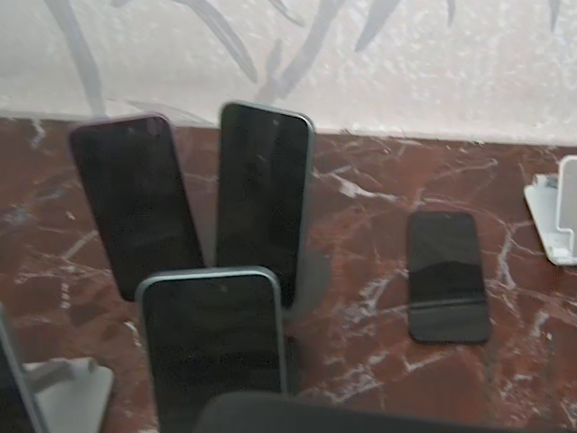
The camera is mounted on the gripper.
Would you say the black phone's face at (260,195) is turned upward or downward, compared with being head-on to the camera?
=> Down
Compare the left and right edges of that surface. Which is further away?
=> Left
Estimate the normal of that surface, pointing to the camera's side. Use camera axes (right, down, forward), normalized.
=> x=-0.39, y=0.31, z=-0.87
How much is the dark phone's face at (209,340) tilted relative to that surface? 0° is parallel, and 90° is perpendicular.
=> 19 degrees
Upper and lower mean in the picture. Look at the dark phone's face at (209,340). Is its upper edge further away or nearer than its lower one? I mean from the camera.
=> Nearer
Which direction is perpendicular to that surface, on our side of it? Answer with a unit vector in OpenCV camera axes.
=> x=-0.07, y=0.29, z=-0.95
